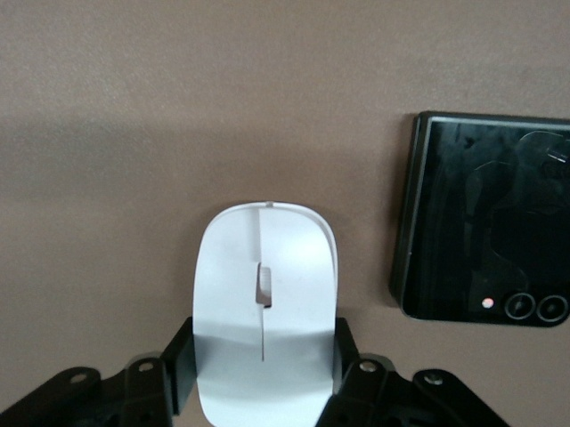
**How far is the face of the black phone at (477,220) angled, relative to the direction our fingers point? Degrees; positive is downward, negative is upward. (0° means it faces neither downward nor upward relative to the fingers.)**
8

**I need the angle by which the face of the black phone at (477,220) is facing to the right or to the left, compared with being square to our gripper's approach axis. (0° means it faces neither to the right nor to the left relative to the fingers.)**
Right by 1°

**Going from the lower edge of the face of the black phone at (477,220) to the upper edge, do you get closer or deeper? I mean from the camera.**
Closer

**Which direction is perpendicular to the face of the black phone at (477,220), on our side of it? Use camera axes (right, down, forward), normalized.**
[0.01, 0.21, -0.98]

